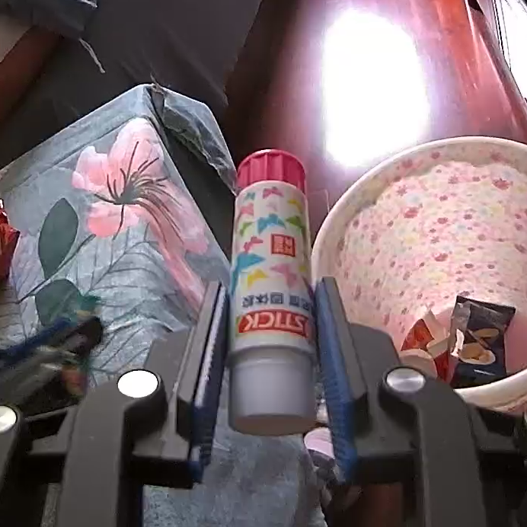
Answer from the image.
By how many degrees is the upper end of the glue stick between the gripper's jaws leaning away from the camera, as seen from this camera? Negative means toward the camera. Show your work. Ends: upper (270, 150); lower (273, 435)
Axis, lower to upper (right, down, forward): (0.00, -0.82, 0.58)
Result: 35
